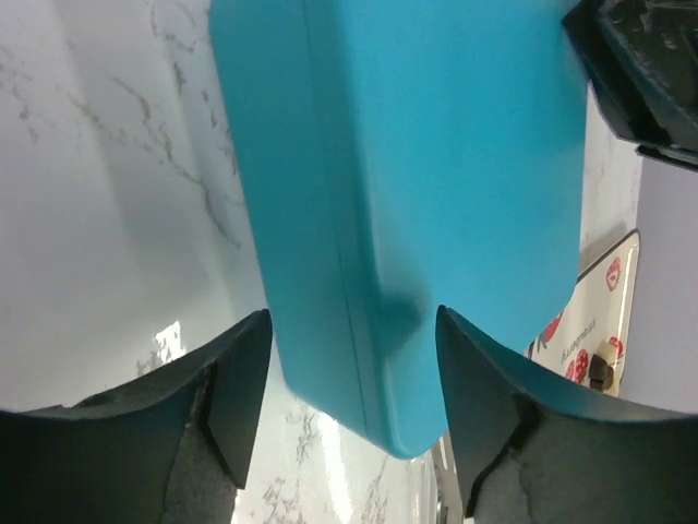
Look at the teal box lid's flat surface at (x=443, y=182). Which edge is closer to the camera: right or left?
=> left
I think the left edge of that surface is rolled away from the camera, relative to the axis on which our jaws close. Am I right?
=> no
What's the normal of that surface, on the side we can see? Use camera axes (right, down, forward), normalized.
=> [0.69, 0.16, -0.71]
